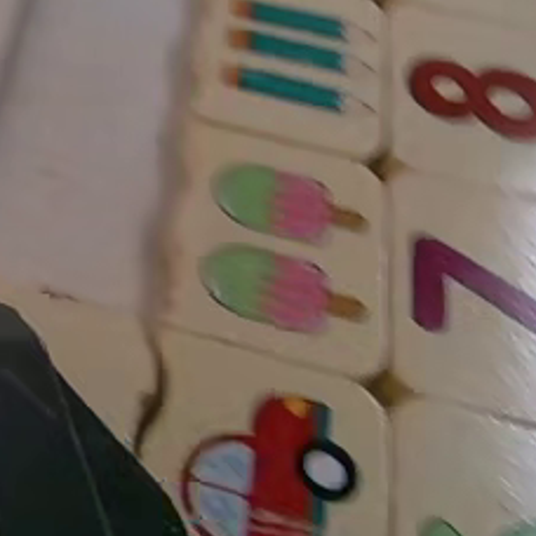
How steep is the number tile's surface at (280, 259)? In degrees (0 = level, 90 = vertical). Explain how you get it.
Normal (right, down, forward): (0.35, -0.52, -0.77)
Up: (0.34, -0.53, -0.78)
Result: 1°
